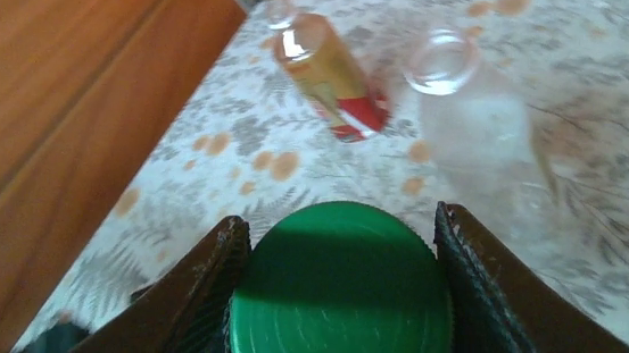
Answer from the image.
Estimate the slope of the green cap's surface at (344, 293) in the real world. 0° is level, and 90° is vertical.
29 degrees.

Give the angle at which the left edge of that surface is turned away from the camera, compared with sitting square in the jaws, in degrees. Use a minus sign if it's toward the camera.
3

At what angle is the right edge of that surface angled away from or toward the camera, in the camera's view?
3 degrees toward.

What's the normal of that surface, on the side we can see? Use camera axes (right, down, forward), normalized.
x=-0.11, y=-0.33, z=-0.94

